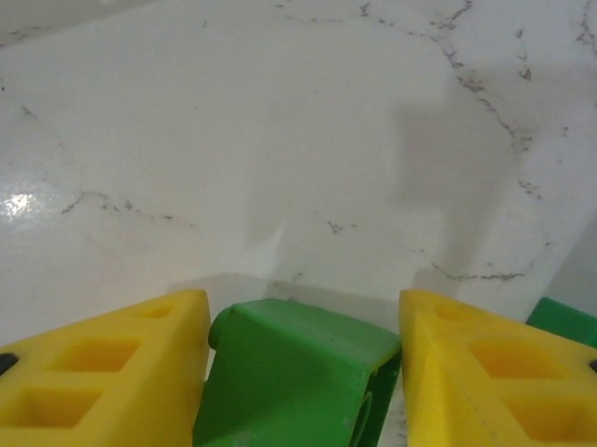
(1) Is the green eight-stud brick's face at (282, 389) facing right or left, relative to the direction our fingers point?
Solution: Left.
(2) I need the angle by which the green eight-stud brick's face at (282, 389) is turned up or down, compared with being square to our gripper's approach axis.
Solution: 39 degrees up.
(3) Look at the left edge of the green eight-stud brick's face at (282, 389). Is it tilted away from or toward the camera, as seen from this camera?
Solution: Away.
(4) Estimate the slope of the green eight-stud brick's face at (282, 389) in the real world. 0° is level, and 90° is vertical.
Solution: 30 degrees.
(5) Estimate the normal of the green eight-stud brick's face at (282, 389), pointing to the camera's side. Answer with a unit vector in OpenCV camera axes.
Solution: (-0.40, -0.05, -0.91)
